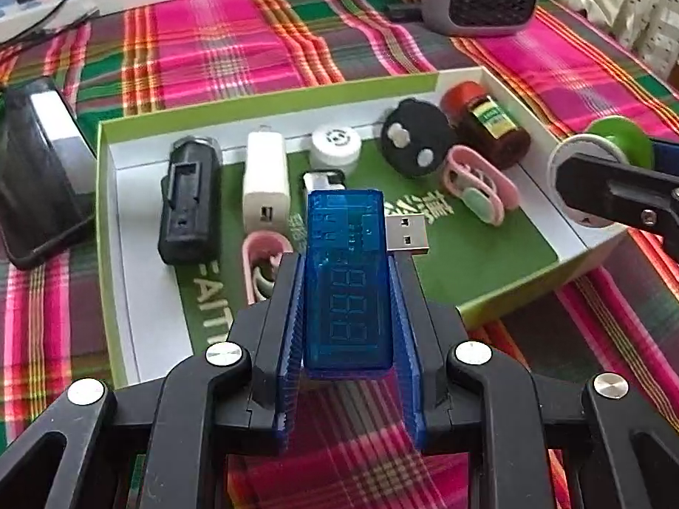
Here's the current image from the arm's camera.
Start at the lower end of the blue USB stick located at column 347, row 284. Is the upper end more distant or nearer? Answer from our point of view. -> More distant
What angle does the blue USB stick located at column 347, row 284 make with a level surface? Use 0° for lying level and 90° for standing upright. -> 13°
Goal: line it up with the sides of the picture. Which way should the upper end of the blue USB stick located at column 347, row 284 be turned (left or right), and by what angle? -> Turn it 3° right
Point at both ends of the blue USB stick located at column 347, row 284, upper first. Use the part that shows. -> column 342, row 190 and column 352, row 377
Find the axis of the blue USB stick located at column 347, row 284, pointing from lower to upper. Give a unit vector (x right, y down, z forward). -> [-0.04, -0.94, 0.35]
